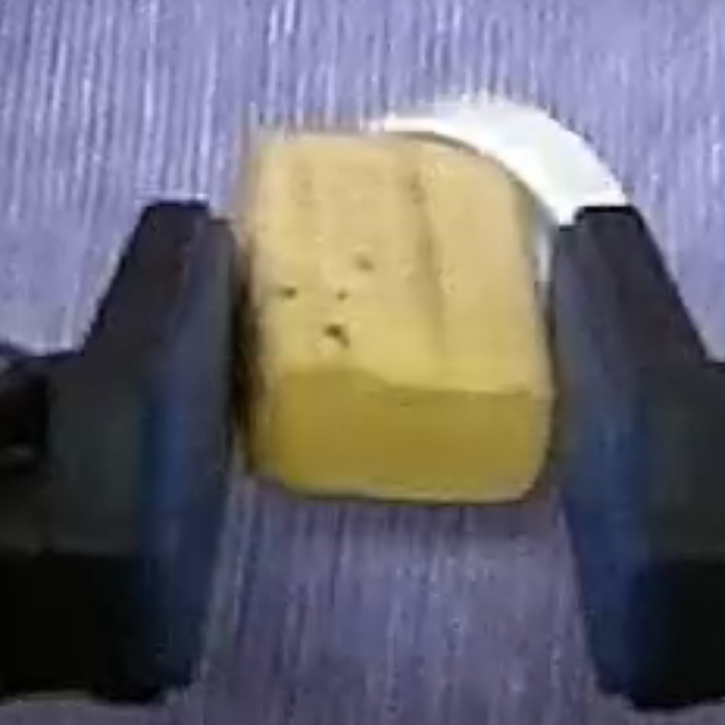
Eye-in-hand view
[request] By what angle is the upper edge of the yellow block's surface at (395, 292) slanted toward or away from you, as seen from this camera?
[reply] 48° away.
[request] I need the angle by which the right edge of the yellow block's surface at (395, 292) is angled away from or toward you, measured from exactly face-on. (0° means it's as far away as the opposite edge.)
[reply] 5° away.
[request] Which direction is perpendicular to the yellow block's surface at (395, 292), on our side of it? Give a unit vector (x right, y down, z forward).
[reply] [0.05, -0.72, -0.69]
